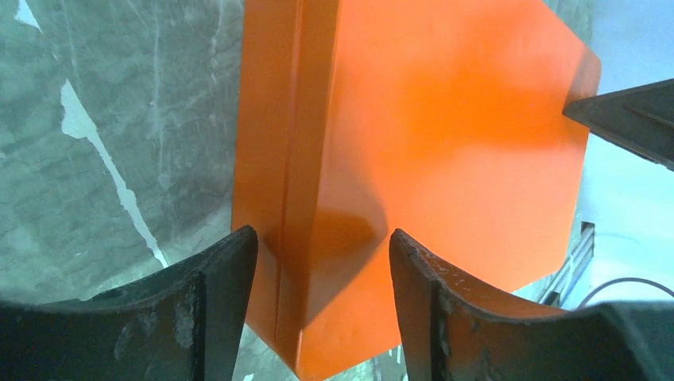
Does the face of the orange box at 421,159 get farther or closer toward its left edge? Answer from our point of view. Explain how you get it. Normal (right, down, forward): x=0.64, y=0.18, z=-0.75
Result: Closer.
